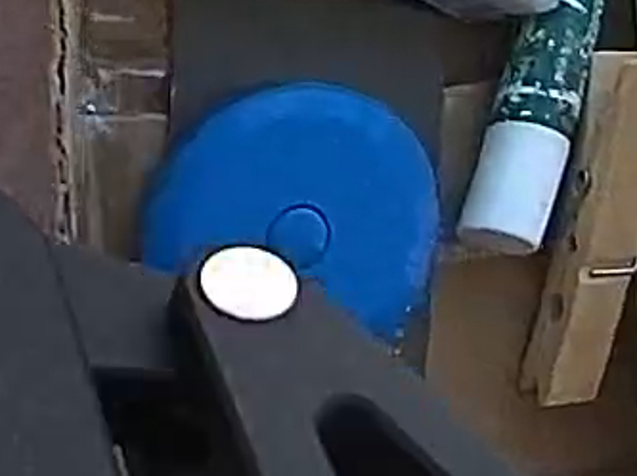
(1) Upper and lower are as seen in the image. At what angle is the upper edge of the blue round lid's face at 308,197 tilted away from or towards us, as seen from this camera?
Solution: 3° towards us.
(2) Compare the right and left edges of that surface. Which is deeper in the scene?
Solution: The right edge.
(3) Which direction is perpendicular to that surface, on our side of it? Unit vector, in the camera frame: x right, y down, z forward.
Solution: (0.26, 0.09, -0.96)
